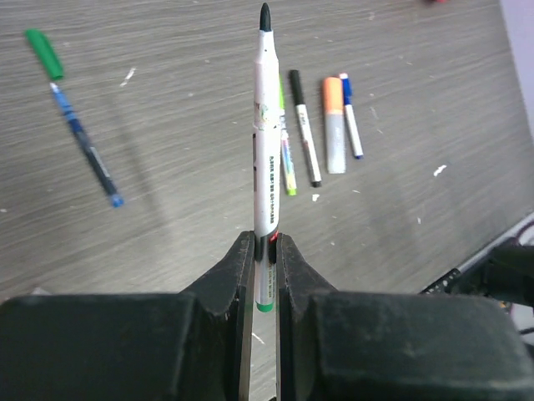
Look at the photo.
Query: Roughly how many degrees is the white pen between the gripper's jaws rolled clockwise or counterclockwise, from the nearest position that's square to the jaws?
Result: 0 degrees
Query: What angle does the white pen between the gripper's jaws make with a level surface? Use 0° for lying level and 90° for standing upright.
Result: 31 degrees
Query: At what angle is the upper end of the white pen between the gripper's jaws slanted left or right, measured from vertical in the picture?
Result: right by 1 degree
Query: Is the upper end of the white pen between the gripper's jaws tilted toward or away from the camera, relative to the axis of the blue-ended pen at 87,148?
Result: toward
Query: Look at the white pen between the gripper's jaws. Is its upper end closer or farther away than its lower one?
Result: closer
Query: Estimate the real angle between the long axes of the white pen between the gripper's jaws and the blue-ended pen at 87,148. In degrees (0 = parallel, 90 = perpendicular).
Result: 33 degrees
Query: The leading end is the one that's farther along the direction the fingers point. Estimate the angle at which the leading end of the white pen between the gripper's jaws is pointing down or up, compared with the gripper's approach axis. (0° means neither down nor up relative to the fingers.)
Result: up by 72 degrees
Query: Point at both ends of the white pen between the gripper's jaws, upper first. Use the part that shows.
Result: 269,3 and 265,312
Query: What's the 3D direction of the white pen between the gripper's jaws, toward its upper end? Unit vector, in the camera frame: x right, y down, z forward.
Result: [0.01, -0.85, -0.53]
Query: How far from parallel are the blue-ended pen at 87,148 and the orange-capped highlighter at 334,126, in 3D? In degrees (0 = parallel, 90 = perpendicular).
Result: 22 degrees
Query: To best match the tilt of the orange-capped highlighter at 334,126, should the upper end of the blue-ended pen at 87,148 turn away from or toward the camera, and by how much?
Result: turn it toward the camera by 2 degrees
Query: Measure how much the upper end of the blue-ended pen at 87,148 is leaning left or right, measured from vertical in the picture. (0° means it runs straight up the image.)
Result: left by 29 degrees
